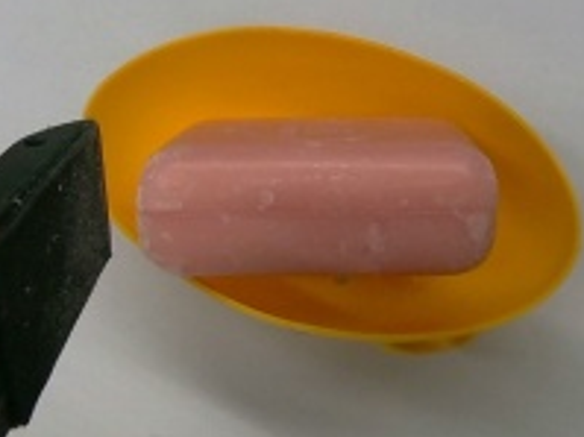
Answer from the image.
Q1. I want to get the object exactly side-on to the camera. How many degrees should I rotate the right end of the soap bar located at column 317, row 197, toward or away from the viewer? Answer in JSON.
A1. {"turn": "away", "degrees": 2}

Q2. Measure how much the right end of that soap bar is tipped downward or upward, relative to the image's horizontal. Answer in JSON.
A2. {"direction": "none", "degrees": 0}

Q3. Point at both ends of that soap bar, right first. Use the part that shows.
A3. column 497, row 198 and column 139, row 197

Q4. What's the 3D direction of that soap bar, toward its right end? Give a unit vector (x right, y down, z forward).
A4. (1.00, 0.01, -0.07)

